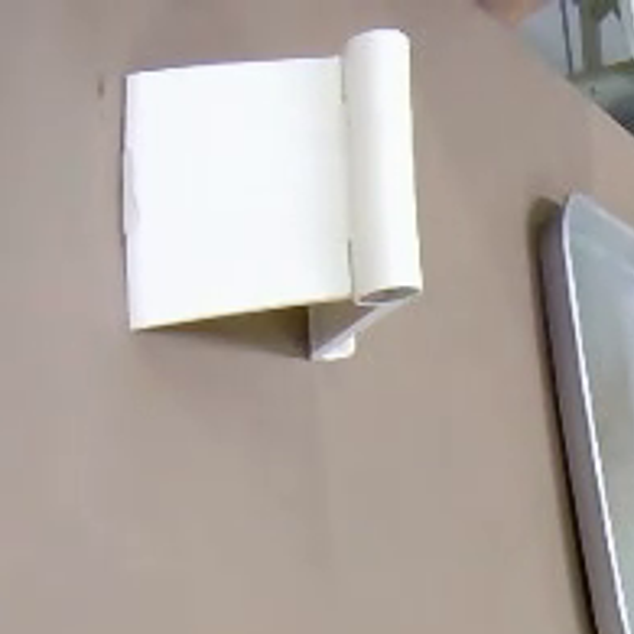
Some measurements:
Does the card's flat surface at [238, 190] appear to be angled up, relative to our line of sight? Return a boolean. True
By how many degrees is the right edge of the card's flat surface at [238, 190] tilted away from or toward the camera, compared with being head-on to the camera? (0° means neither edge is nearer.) 3 deg away
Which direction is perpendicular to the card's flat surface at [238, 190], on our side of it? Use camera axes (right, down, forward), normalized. x=0.11, y=-0.24, z=-0.96
